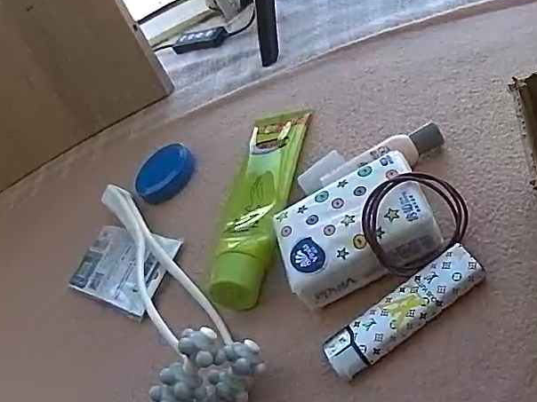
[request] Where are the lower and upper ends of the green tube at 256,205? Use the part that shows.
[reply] 227,308 and 290,104
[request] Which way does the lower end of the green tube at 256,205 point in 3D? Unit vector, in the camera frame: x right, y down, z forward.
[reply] [-0.20, 0.69, -0.70]
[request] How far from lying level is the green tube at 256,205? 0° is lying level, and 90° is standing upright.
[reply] 7°.
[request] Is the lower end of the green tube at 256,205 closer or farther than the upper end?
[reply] Closer.
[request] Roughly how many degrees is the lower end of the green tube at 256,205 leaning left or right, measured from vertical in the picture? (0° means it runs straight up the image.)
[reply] 17° left.
